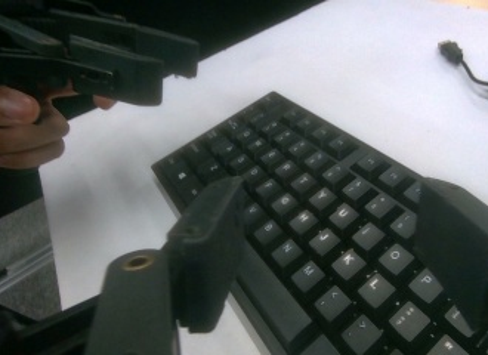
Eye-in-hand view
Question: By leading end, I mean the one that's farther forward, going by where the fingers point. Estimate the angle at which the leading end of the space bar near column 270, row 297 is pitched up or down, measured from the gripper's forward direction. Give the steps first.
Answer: Ends: upper column 239, row 253; lower column 303, row 345
Axis, lower to upper (right, down, forward): [-0.45, -0.49, 0.75]
Fingers: [0.16, -0.31, 0.94]
Result: Up by 18 degrees

